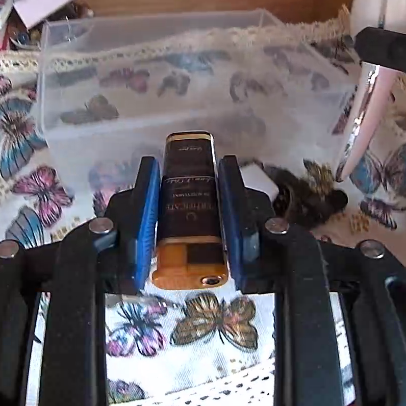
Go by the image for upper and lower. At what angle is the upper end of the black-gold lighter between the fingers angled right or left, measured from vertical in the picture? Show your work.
Ends: upper (190, 131); lower (188, 290)
Result: right by 1°

